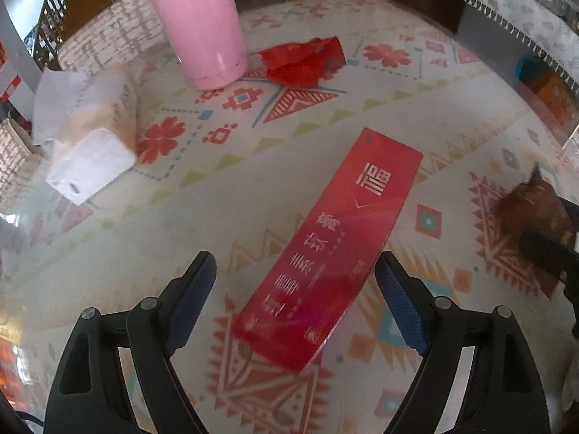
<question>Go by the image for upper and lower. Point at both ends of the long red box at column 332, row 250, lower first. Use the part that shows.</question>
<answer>column 261, row 355 and column 394, row 138</answer>
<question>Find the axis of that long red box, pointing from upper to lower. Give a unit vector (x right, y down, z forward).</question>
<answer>(-0.55, 0.80, -0.22)</answer>
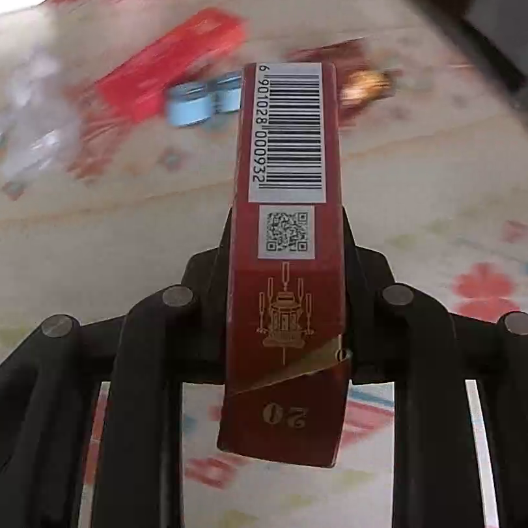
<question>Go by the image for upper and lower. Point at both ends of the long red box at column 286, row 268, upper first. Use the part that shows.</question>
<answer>column 284, row 63 and column 288, row 467</answer>
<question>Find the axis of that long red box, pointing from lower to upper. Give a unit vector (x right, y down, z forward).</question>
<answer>(0.01, -0.99, 0.13)</answer>
